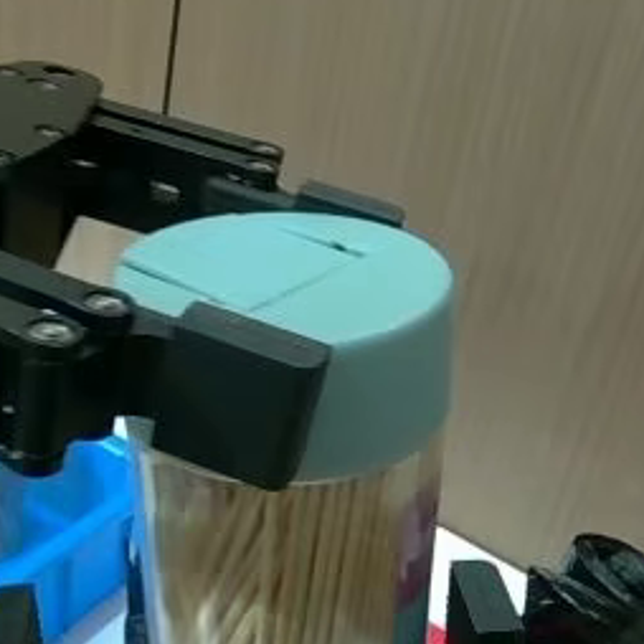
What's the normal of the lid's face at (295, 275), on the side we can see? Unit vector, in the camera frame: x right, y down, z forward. x=0.05, y=-0.89, z=-0.46
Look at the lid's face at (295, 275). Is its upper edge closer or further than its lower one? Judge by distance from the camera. Further.
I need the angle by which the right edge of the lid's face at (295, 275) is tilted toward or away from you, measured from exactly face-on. 5 degrees away.
